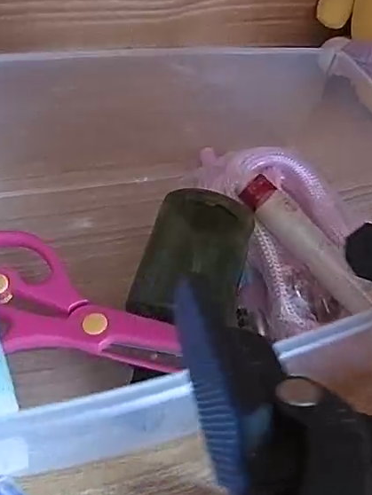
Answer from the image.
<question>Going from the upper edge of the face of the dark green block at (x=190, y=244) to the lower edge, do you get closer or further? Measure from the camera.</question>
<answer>closer</answer>
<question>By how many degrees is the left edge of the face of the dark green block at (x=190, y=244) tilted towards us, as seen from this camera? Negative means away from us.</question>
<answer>-3</answer>
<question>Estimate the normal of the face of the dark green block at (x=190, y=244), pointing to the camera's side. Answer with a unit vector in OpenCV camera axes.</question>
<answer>(-0.05, -0.43, -0.90)</answer>
